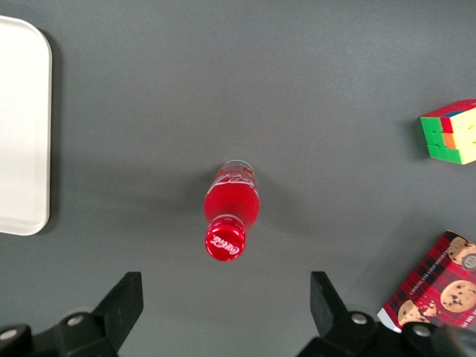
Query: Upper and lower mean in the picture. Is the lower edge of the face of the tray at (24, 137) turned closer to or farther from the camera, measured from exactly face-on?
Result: farther from the camera
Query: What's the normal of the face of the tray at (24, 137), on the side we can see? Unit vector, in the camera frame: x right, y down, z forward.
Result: (-0.01, 0.23, -0.97)
